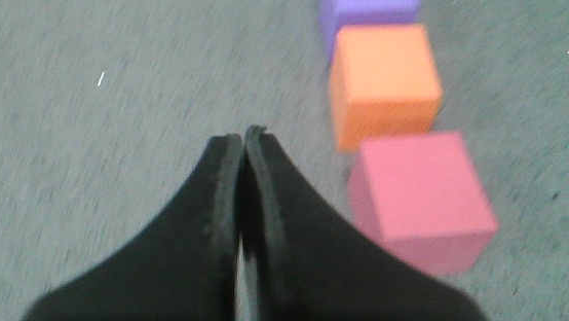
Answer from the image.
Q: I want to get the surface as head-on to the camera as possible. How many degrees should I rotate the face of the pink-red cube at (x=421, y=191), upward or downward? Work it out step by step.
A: Normal (right, down, forward): x=0.01, y=-0.51, z=-0.86
Result: turn it downward by 29°
